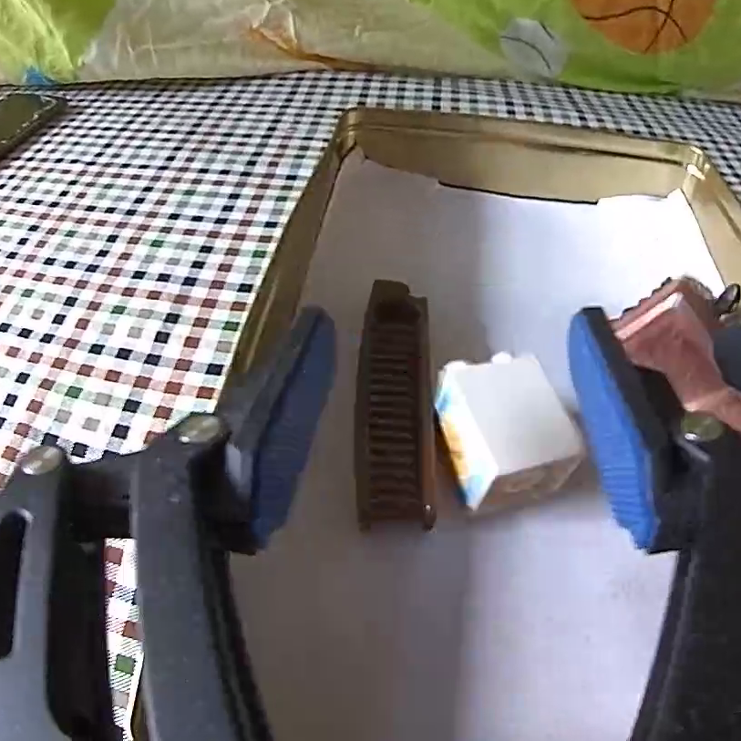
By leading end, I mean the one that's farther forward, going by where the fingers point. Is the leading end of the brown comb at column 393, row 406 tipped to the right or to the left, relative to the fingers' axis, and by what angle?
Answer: Left by 3°
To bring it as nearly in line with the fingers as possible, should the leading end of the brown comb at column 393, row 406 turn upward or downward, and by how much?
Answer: Turn it down by 17°
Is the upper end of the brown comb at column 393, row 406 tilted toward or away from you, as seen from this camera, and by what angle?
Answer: Away by 36°
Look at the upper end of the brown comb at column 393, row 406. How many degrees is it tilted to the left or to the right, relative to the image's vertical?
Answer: 0°
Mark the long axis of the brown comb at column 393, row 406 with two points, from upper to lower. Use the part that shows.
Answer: column 394, row 280 and column 395, row 531
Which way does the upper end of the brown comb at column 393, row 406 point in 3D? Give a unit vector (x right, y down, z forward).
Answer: (0.04, -0.79, 0.62)
